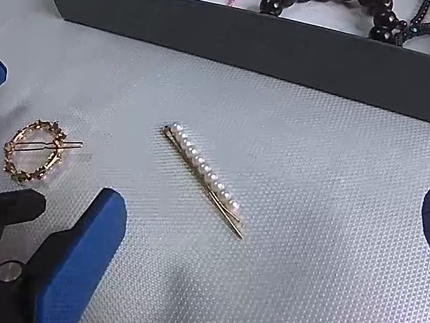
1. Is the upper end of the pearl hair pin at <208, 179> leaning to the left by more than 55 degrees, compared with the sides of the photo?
no
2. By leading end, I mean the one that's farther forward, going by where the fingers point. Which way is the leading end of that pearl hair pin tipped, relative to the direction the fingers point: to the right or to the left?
to the left
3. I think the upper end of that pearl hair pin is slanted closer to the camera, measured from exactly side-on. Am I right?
no
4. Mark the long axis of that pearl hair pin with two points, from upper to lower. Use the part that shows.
<169, 122> and <248, 234>
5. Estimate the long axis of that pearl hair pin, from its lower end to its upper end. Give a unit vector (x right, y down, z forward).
x=-0.51, y=-0.69, z=0.52
